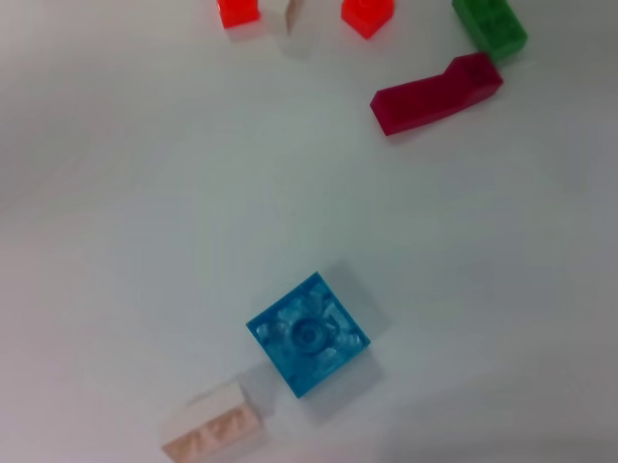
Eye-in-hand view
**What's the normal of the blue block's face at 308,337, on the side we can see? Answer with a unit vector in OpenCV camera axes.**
[-0.01, -0.27, -0.96]

